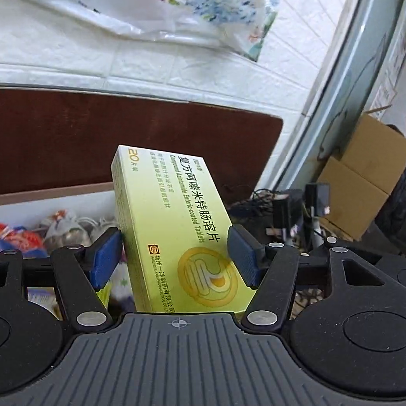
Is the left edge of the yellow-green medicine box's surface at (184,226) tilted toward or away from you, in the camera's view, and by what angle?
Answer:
Toward by 26°.
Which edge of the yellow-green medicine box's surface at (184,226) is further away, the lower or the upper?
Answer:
Upper.
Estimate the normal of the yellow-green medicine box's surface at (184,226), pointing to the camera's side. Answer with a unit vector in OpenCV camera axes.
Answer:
(0.44, -0.50, -0.75)
